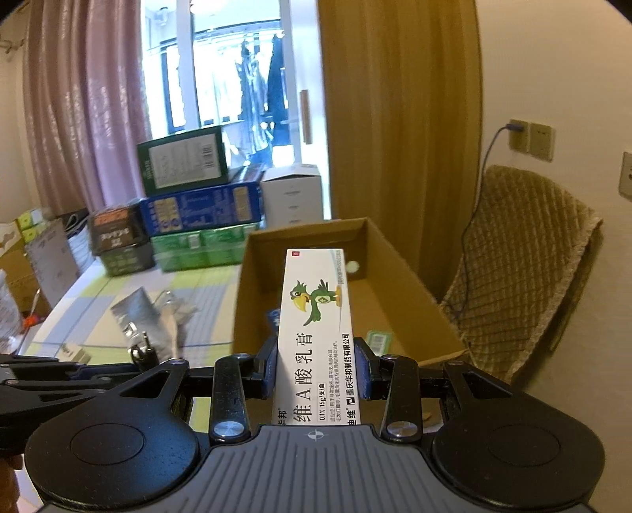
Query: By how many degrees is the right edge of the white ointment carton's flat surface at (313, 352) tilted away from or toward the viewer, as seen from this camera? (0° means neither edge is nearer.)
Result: Toward by 3 degrees.
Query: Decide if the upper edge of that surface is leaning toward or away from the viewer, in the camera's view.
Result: Away.
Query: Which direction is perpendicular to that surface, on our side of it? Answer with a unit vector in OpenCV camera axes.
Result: (-0.03, -0.73, -0.68)
